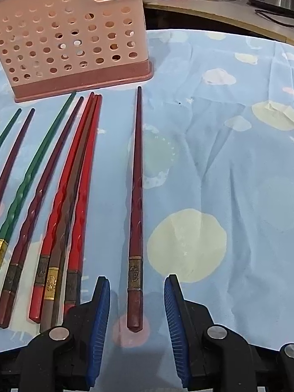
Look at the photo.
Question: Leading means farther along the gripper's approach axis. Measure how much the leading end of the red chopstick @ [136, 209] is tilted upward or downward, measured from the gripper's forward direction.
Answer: 41 deg upward

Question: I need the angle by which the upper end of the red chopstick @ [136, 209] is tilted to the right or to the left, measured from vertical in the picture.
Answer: 1 deg to the right

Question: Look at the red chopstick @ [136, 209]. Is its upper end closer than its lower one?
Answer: no

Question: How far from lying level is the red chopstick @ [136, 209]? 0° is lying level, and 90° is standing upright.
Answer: 1 deg

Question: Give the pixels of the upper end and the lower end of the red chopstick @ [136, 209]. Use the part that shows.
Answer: [139, 86] and [134, 332]

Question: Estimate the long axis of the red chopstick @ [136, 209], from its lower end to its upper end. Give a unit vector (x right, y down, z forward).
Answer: (-0.01, -0.77, 0.64)

